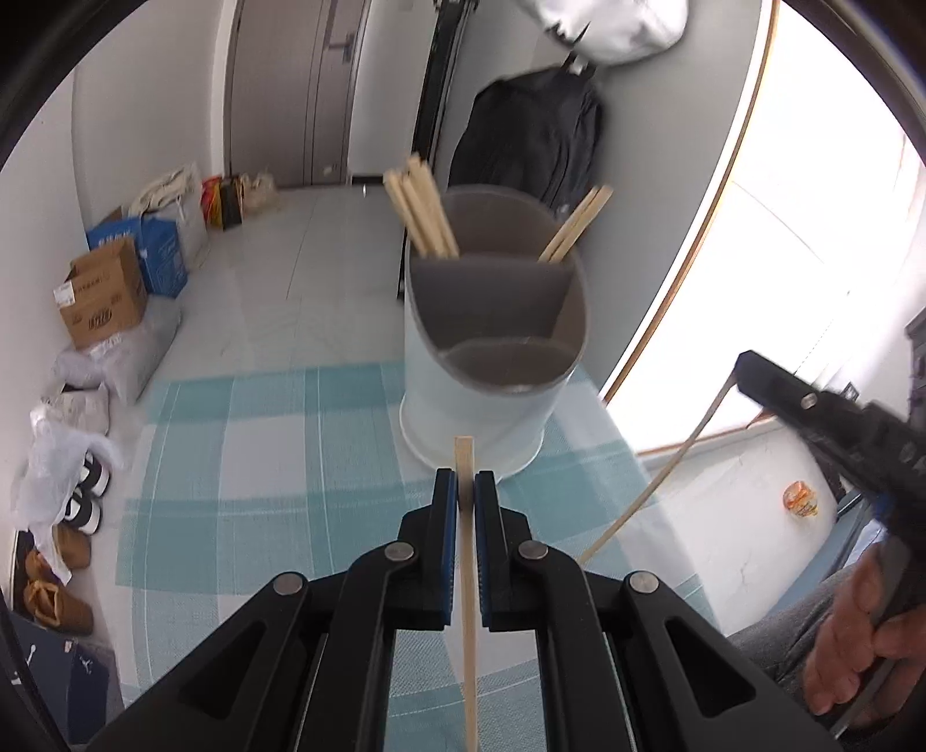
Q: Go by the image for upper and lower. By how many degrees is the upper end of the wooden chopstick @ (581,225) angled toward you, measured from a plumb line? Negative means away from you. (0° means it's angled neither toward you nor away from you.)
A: -6
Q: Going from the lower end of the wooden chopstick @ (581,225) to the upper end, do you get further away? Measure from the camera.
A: No
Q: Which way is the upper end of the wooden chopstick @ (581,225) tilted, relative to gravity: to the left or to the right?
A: To the right
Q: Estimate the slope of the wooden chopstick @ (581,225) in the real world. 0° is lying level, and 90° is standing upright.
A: 74 degrees
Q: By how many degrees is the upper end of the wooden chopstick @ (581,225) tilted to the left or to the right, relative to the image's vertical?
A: 36 degrees to the right
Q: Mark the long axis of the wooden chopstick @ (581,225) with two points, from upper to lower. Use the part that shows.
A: (609,186) and (552,264)
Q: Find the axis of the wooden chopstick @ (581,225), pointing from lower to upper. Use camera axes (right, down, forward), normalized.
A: x=0.45, y=-0.64, z=-0.63
